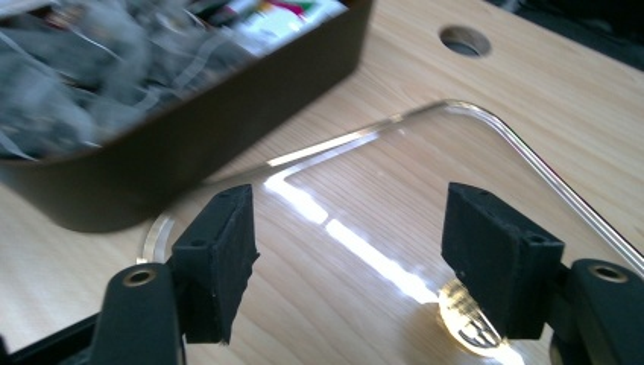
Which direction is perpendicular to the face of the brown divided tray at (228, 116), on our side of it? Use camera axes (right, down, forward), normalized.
x=0.75, y=0.59, z=-0.30

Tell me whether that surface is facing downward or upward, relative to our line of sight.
down

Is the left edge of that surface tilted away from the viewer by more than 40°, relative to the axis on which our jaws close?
nope

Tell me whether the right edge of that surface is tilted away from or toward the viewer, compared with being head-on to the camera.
away

